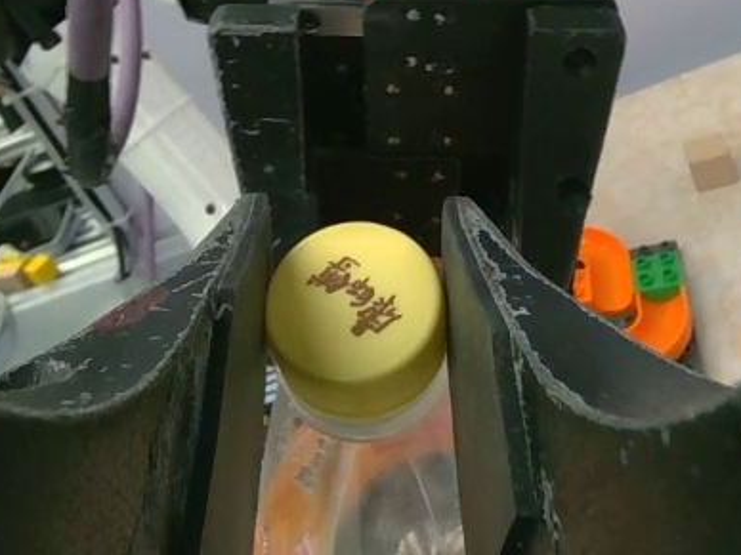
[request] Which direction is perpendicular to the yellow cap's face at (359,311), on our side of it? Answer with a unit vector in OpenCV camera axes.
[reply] (-0.06, -0.38, -0.92)
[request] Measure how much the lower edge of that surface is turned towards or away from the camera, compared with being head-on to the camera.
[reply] Towards by 20 degrees.
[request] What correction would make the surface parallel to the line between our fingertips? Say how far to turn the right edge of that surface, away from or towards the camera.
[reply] Turn it away from the camera by 3 degrees.
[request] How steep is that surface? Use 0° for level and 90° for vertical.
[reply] 32 degrees.
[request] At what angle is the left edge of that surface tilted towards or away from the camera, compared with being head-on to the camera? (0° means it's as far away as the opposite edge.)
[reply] Away by 4 degrees.
